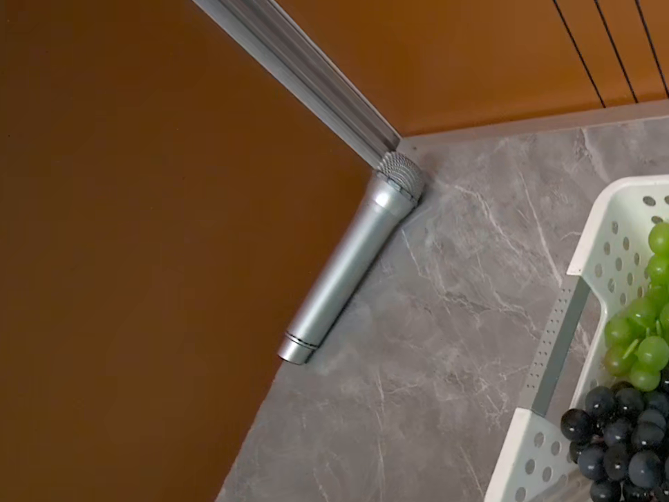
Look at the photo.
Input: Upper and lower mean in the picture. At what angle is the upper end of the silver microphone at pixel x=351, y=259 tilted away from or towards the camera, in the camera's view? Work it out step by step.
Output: Ends: upper x=411, y=160; lower x=289, y=362
Axis, lower to upper (right, down, forward): x=0.52, y=-0.85, z=-0.07
Result: towards by 4°
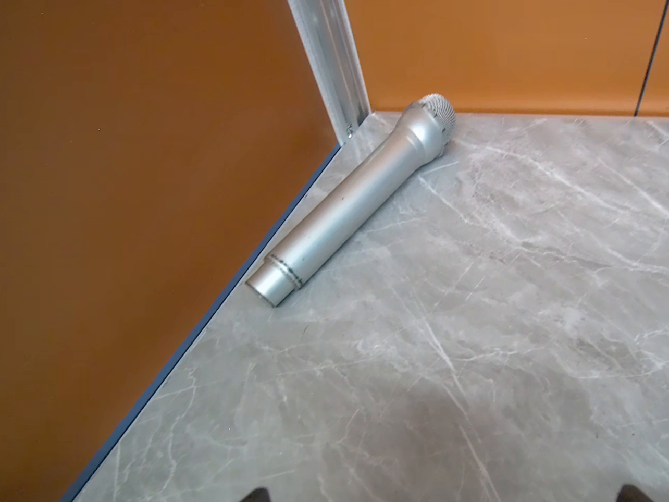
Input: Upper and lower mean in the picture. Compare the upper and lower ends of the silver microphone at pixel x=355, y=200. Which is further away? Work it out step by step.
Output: Ends: upper x=450, y=104; lower x=260, y=296
Axis, lower to upper (right, down, forward): x=0.66, y=-0.68, z=0.31
Result: upper
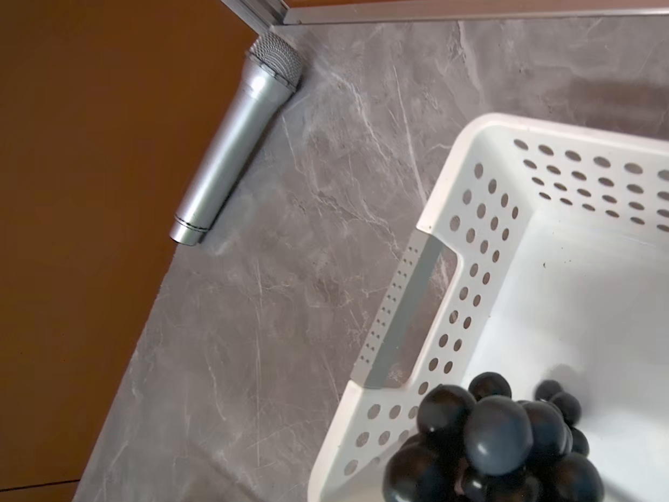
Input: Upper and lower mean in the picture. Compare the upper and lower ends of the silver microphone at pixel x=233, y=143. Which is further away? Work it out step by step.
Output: Ends: upper x=285, y=41; lower x=182, y=244
Axis, lower to upper (right, down, forward): x=0.50, y=-0.82, z=-0.30
Result: lower
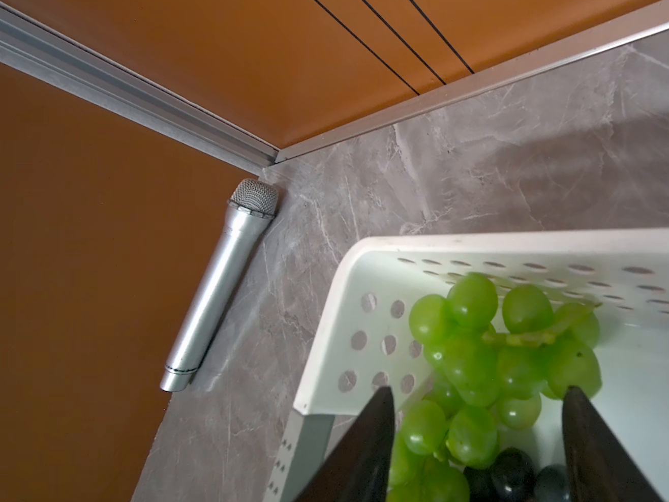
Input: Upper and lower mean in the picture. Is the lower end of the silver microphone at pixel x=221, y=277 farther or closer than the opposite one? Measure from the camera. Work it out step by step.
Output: Ends: lower x=170, y=391; upper x=263, y=182
Axis, upper to lower (right, down, forward): x=-0.37, y=0.91, z=0.20
Result: farther
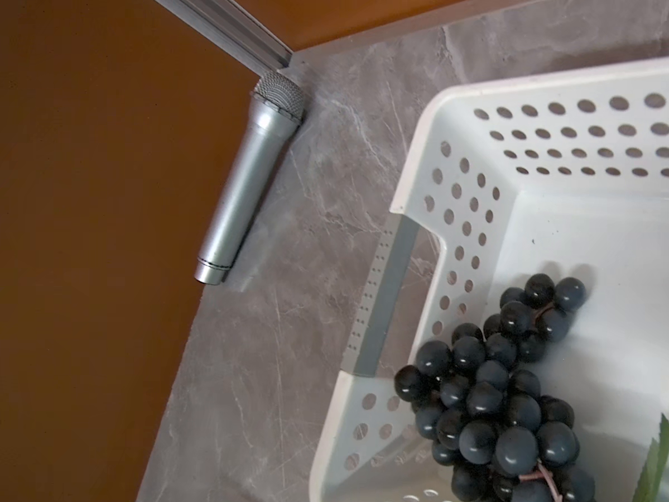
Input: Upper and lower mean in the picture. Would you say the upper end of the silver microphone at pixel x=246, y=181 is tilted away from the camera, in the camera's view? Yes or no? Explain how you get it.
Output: Ends: upper x=286, y=77; lower x=208, y=284
Axis, lower to upper (right, down, forward): x=0.40, y=-0.88, z=-0.24
Result: no
